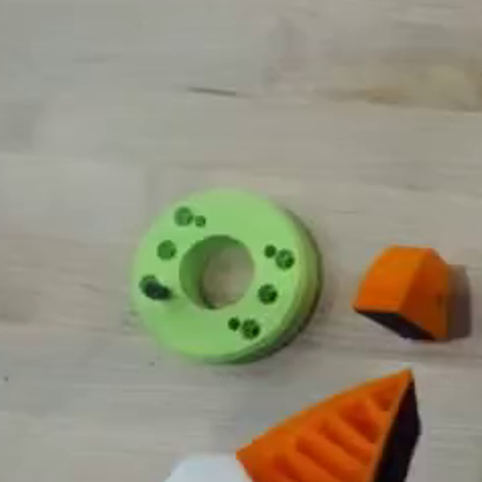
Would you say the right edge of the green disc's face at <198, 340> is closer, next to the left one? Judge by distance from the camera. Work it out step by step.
Normal (right, down, forward): [-0.42, -0.26, -0.87]
Result: yep
